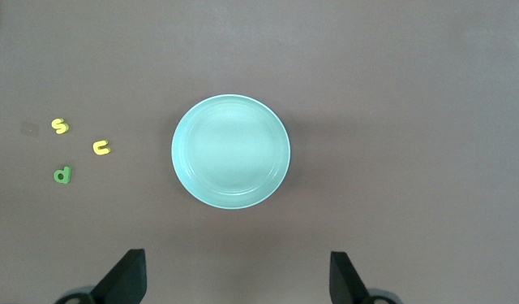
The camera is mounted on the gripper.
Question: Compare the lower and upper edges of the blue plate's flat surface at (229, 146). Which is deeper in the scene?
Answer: lower

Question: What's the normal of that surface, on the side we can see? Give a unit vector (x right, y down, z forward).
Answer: [0.03, 0.24, -0.97]

